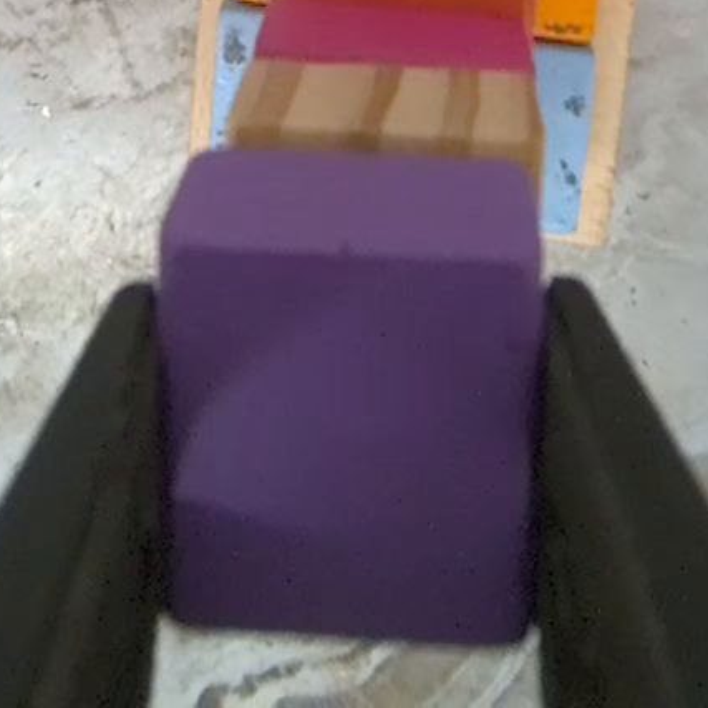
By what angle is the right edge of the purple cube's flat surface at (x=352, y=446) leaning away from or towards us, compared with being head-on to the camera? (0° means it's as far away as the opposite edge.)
Towards us by 3°.
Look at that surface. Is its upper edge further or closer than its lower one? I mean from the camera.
Closer.
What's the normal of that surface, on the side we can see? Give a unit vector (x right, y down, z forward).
[-0.04, 0.48, -0.88]
